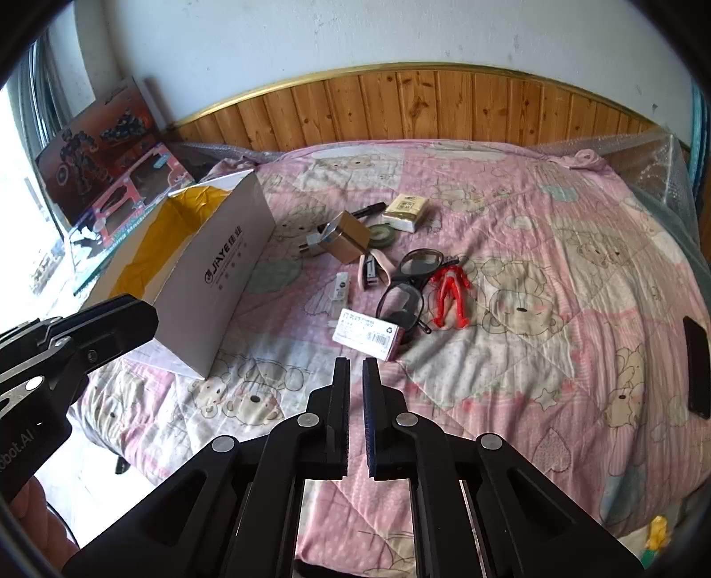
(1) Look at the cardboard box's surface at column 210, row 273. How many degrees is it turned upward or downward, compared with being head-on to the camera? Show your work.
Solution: Normal (right, down, forward): (0.98, 0.00, -0.20)
Result: 3° up
